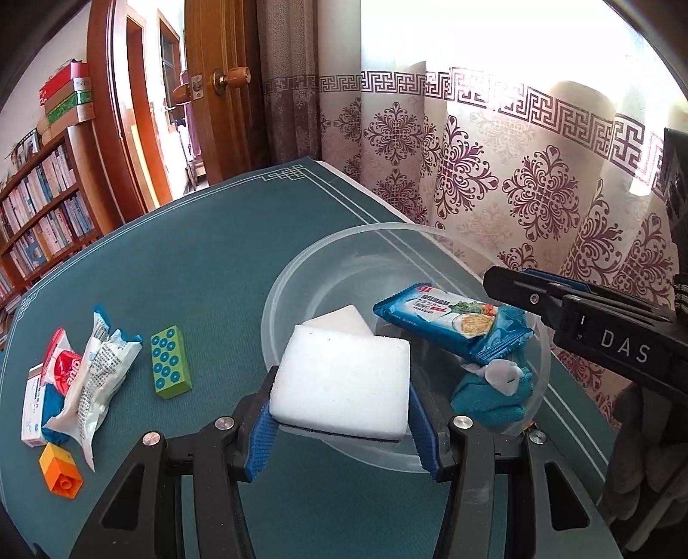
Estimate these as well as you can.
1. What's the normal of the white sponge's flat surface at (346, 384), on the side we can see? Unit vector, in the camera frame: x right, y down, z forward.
x=0.05, y=-0.73, z=-0.68
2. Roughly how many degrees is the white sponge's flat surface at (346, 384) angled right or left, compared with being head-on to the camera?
3 degrees right
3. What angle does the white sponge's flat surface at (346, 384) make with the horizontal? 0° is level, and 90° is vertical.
3 degrees
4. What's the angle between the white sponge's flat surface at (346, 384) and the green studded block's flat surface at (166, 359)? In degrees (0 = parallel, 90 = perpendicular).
3 degrees
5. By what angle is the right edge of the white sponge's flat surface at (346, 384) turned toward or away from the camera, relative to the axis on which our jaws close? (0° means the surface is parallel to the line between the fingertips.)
2 degrees away
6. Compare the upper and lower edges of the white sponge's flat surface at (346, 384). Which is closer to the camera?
Lower
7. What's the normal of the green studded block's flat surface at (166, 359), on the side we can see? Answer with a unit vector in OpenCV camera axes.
x=0.01, y=-0.72, z=-0.70
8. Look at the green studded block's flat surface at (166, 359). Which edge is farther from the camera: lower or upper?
Upper
